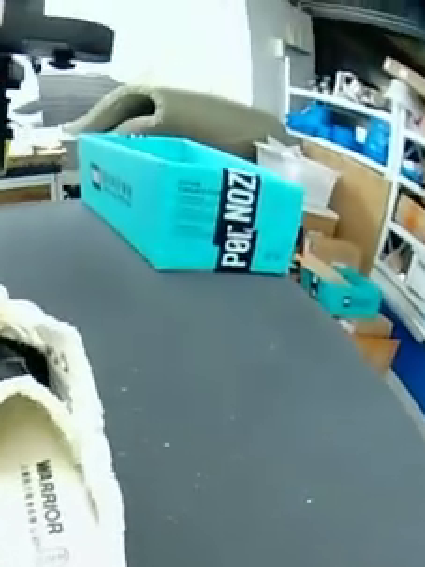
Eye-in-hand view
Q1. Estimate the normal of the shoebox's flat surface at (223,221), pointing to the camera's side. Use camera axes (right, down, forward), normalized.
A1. [0.48, 0.47, -0.74]

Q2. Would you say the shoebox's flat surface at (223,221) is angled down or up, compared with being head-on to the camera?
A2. down

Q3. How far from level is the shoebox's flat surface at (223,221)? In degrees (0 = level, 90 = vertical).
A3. 89°

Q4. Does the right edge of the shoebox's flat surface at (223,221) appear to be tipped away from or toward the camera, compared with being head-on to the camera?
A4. away from the camera

